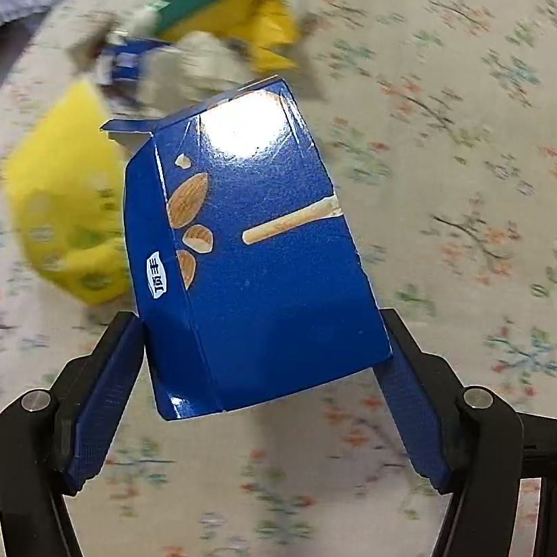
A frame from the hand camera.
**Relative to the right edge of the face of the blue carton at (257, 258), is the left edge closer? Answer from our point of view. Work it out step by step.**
Normal (right, down, forward): (-0.17, -0.20, -0.96)
Result: no

